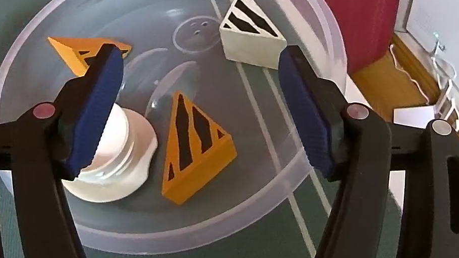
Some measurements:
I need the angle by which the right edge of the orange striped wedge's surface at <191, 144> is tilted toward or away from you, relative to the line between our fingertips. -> Toward by 11 deg
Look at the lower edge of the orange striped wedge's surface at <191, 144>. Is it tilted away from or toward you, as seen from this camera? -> Toward
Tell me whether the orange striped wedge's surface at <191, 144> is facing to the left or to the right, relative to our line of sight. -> Left
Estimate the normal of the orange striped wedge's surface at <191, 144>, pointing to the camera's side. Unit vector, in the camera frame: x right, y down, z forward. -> x=-0.12, y=-0.41, z=-0.90
